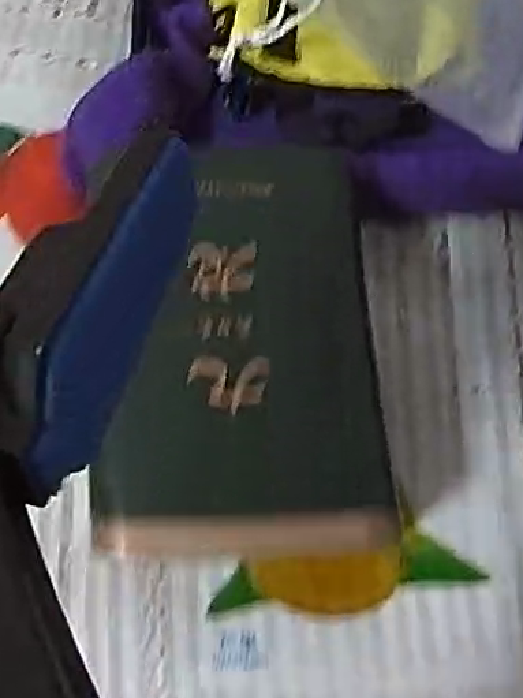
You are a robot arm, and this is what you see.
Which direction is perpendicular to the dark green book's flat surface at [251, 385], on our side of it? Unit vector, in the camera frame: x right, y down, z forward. (0.01, -0.24, -0.97)
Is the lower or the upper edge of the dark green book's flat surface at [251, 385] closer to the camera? lower
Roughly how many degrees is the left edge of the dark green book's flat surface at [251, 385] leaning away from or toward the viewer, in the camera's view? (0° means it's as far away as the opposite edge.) 0°
